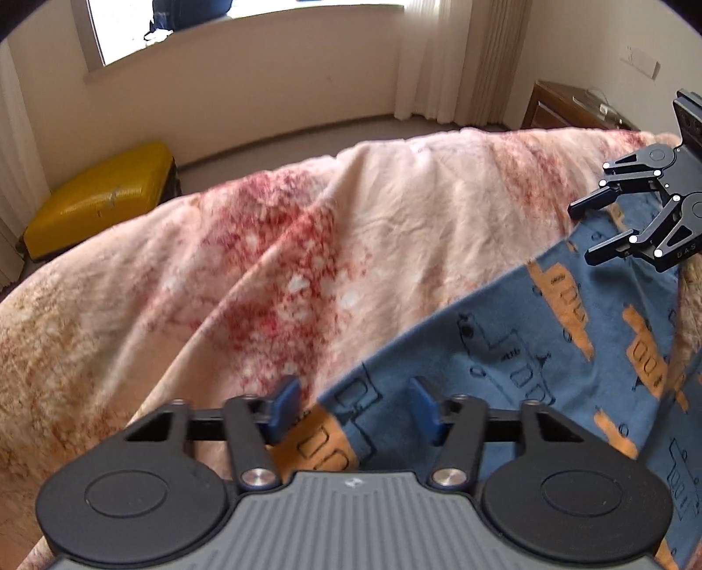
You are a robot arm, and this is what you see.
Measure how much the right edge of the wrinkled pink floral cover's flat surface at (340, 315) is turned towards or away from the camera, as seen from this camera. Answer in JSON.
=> {"direction": "away", "degrees": 4}
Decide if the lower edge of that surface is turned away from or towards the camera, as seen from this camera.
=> Towards.
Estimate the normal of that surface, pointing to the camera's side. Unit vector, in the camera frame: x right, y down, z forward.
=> [0.09, -0.50, -0.86]
